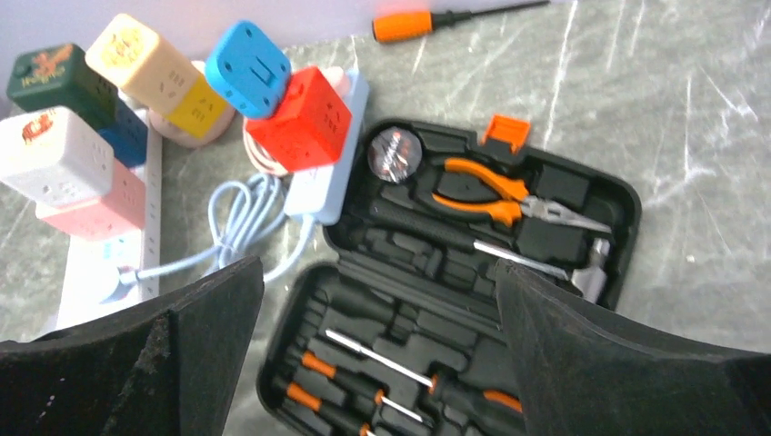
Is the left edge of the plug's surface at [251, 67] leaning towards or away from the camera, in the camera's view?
towards the camera
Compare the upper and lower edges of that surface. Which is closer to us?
the lower edge
